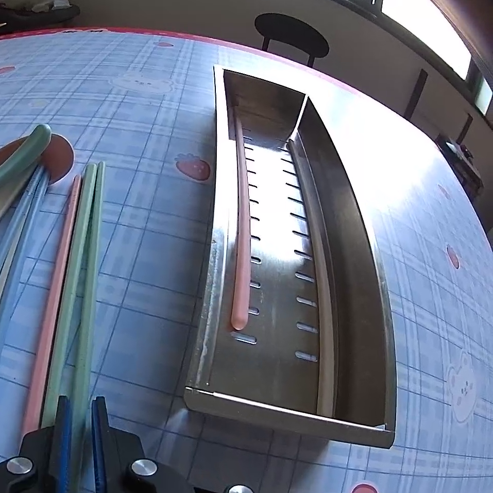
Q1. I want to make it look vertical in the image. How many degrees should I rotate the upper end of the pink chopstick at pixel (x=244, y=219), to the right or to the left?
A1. 0 degrees

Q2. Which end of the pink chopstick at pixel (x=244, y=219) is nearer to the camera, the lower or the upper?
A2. The lower end

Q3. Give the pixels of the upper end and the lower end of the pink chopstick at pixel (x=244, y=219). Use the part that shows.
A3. (x=236, y=108) and (x=237, y=330)

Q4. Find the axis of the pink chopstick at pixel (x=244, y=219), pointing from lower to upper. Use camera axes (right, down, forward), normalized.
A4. (0.04, -0.75, 0.66)

